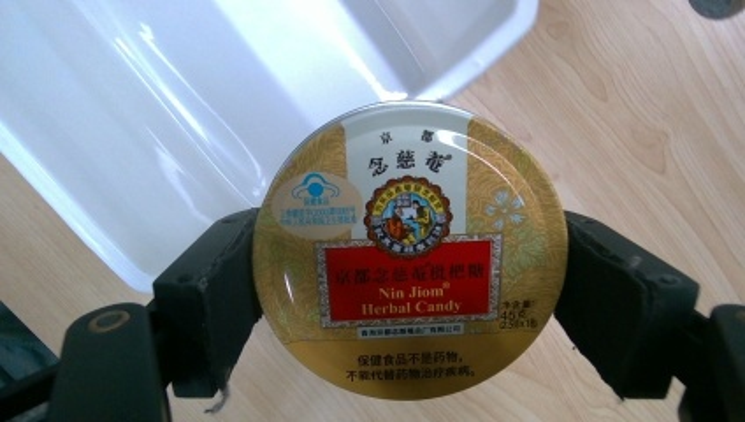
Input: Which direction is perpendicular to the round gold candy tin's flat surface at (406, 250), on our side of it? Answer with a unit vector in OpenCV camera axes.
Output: [0.02, 0.24, -0.97]
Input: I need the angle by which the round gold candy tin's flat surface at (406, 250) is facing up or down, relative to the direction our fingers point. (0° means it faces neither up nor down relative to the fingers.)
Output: 4° up
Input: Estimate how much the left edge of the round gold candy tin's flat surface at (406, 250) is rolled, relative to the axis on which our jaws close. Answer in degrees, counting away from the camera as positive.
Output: -1
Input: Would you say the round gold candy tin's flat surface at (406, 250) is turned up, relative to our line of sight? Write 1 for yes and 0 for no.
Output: 0
